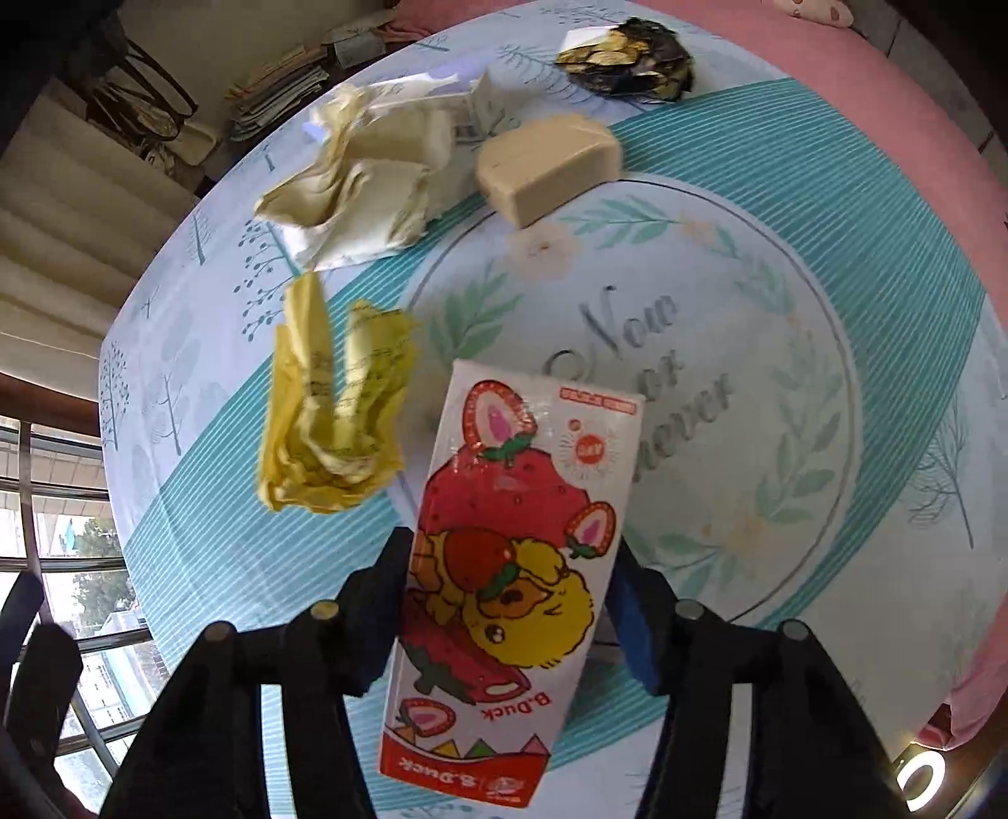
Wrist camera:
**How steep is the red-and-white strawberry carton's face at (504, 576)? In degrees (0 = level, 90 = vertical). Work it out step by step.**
Normal (right, down, forward): x=-0.04, y=-0.19, z=-0.98
Up: x=-0.19, y=-0.20, z=-0.96
Result: 9 deg

